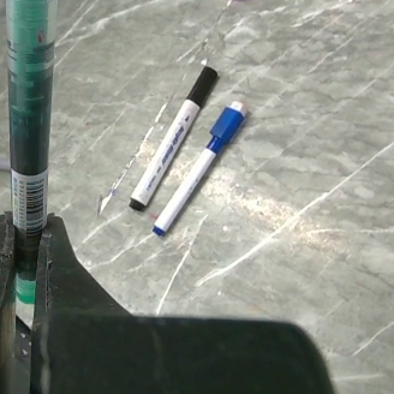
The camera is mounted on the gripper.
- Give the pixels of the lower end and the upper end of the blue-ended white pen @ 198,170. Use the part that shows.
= 156,234 and 242,103
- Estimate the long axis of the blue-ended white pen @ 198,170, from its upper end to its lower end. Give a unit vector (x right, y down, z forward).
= (-0.54, 0.84, -0.04)
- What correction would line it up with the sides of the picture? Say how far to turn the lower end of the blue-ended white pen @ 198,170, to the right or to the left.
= Turn it 33 deg to the right.
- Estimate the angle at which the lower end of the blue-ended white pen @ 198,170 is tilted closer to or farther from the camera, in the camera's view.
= 5 deg closer to the camera.
